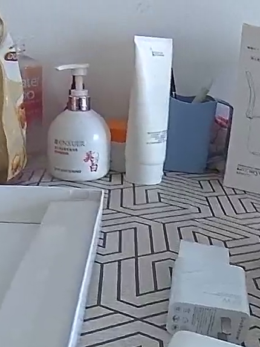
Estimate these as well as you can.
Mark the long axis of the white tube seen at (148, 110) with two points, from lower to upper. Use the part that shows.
(141, 184) and (155, 37)
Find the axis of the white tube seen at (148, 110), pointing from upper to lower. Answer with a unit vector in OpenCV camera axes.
[-0.09, 0.96, 0.26]
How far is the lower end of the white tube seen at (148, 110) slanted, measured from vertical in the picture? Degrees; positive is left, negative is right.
5
